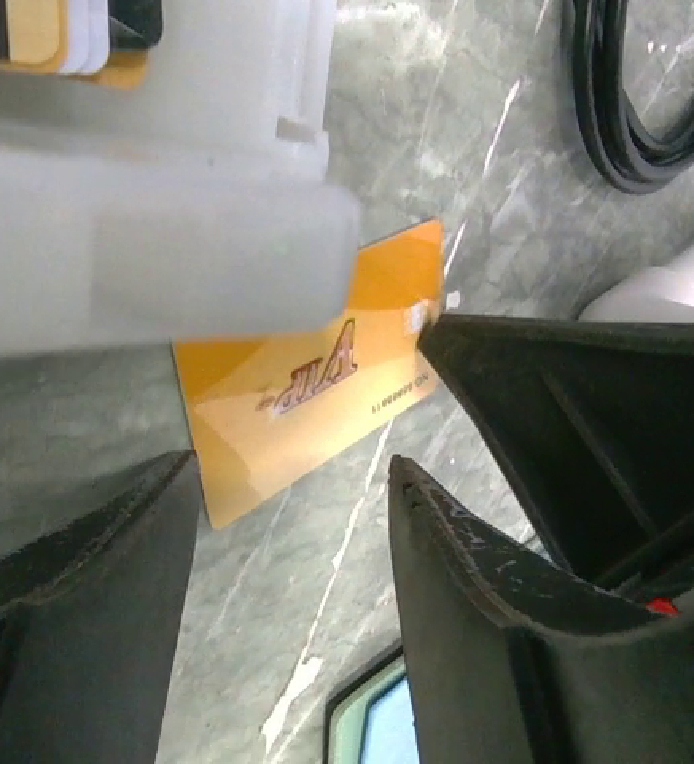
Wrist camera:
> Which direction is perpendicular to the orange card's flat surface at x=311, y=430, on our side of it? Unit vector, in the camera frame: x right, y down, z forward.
[0.70, 0.35, -0.62]
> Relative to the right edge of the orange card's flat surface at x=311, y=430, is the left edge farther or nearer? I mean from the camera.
nearer
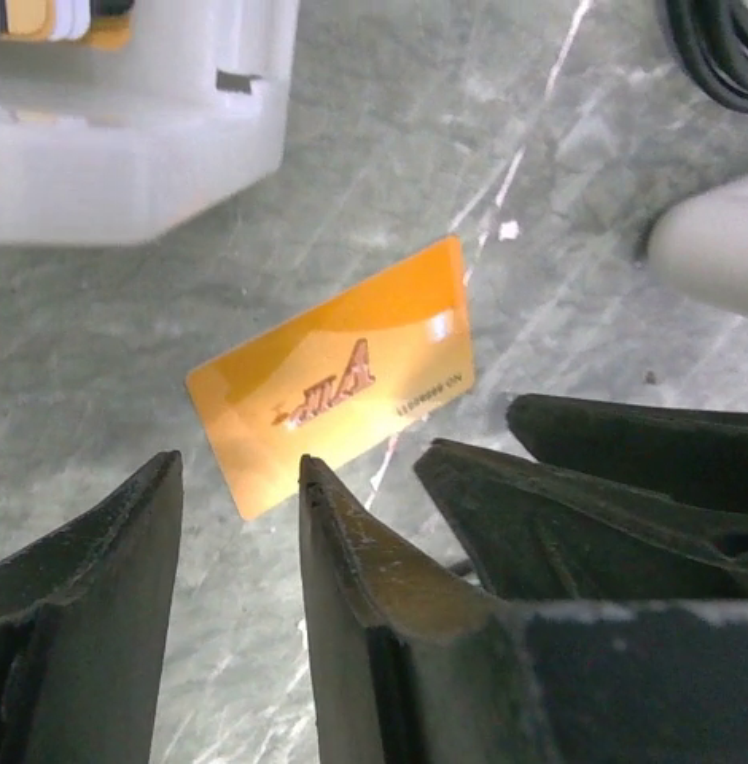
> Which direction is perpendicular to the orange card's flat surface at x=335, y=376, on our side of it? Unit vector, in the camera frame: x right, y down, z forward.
[0.57, 0.42, -0.70]
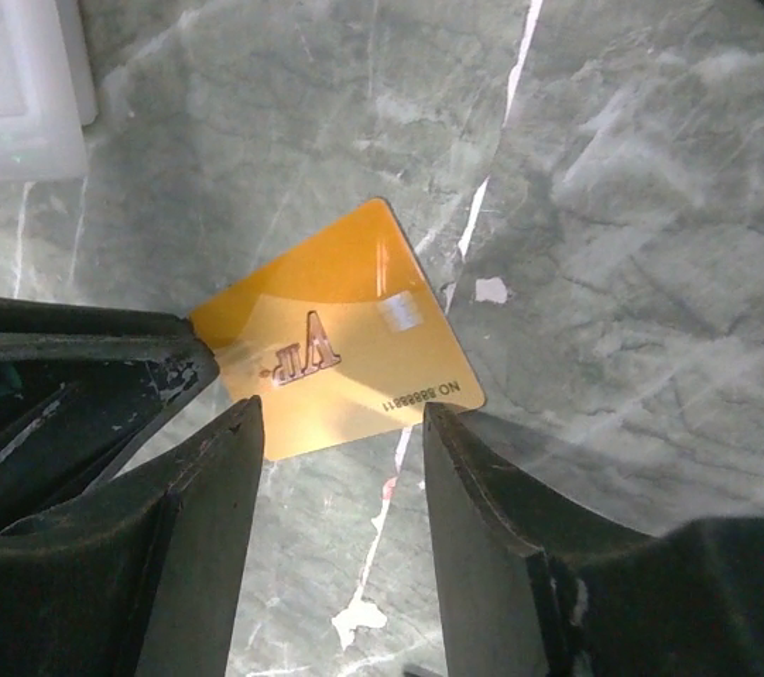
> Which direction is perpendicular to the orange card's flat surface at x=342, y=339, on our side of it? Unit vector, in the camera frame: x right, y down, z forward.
[-0.52, 0.38, -0.76]
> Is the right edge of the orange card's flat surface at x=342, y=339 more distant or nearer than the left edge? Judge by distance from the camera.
nearer
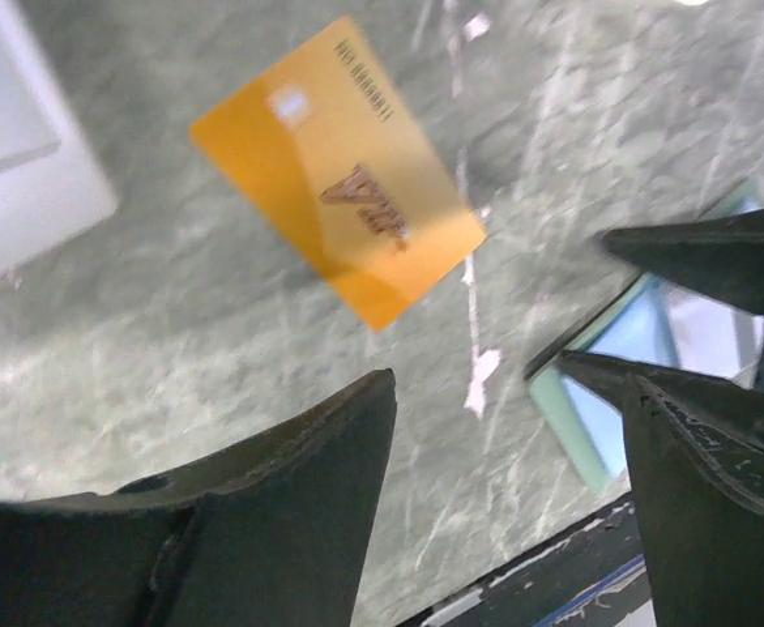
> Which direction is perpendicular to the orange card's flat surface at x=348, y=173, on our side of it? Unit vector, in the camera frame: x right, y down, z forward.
[0.36, 0.39, -0.85]
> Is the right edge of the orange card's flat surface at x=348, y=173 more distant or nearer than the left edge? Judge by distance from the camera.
more distant
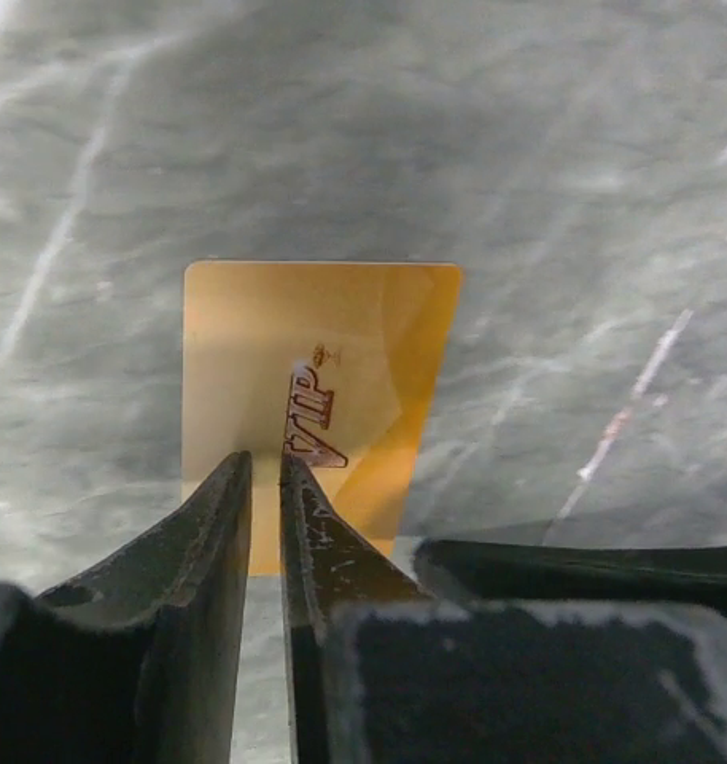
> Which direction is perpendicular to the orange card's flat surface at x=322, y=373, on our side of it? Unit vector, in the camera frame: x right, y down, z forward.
[0.27, 0.56, -0.78]
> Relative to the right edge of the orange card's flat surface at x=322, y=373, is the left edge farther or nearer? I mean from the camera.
nearer
